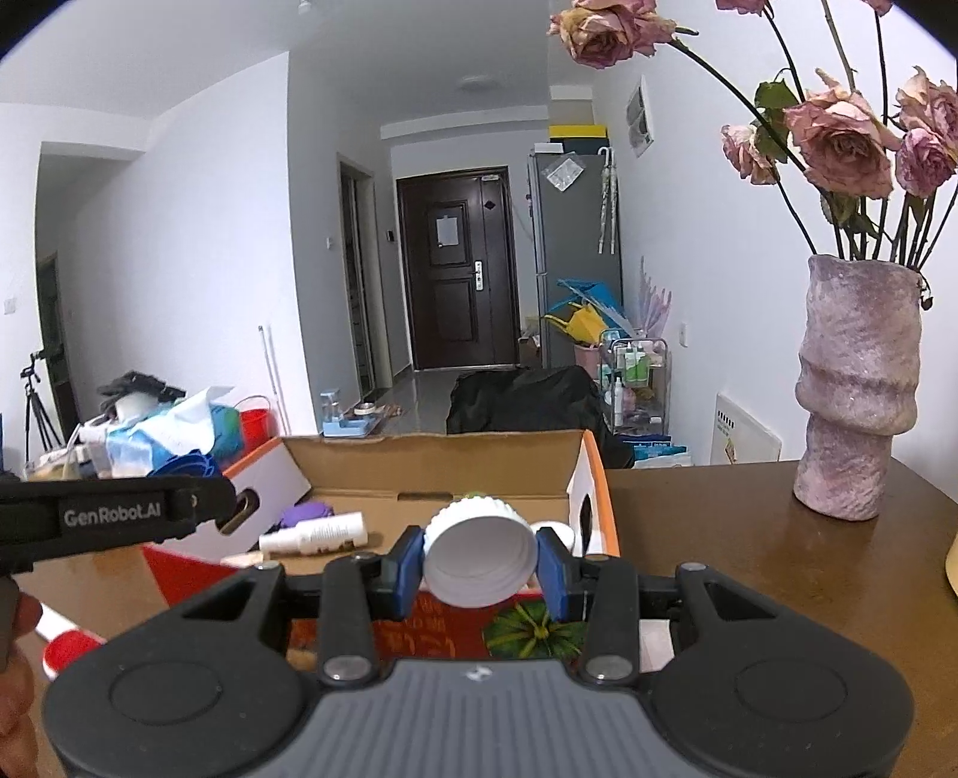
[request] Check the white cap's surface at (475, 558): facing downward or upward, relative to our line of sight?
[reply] down
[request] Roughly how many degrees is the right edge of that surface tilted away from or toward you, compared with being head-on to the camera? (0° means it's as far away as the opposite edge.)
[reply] 13 degrees away
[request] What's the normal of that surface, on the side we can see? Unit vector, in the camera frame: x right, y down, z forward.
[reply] (0.20, 0.12, -0.97)
